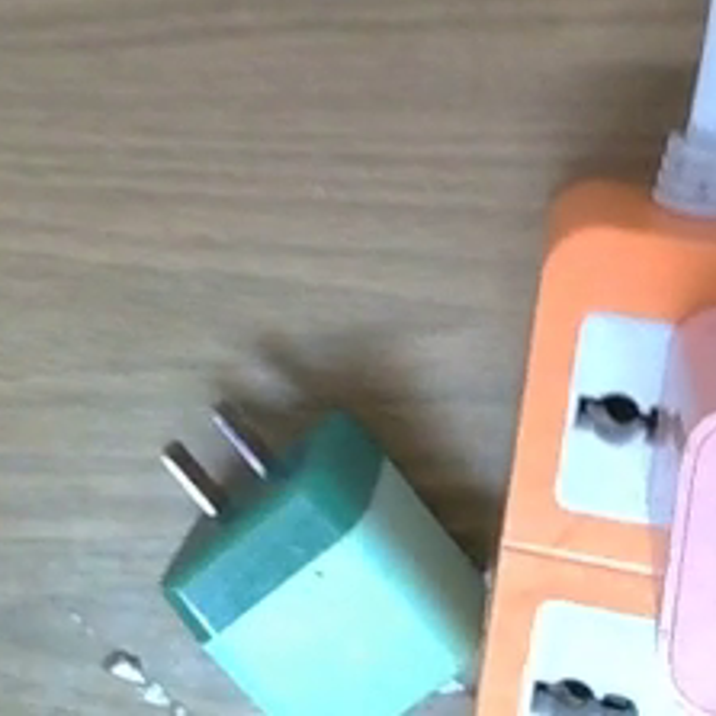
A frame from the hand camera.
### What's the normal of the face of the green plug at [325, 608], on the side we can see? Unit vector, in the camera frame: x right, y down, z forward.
(-0.17, 0.39, -0.91)

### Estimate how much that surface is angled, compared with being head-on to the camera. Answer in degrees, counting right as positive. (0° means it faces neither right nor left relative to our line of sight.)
-13

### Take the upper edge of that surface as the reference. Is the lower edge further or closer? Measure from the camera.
further

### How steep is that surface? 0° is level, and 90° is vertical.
2°

